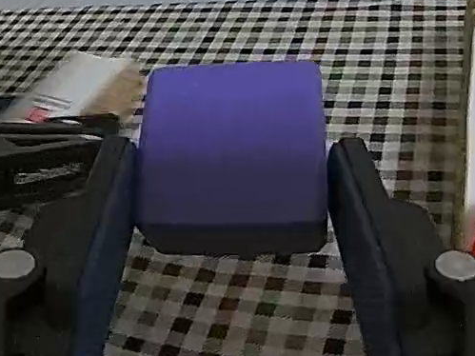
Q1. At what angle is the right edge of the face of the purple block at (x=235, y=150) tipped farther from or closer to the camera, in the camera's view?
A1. closer by 6 degrees

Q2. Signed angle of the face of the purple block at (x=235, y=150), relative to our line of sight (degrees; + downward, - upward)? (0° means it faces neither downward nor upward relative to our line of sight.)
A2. -16

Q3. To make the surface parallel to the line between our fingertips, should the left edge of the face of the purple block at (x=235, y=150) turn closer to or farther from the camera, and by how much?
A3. turn it closer to the camera by 6 degrees

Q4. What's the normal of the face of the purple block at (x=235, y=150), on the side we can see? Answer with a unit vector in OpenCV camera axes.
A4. (-0.09, -0.23, -0.97)

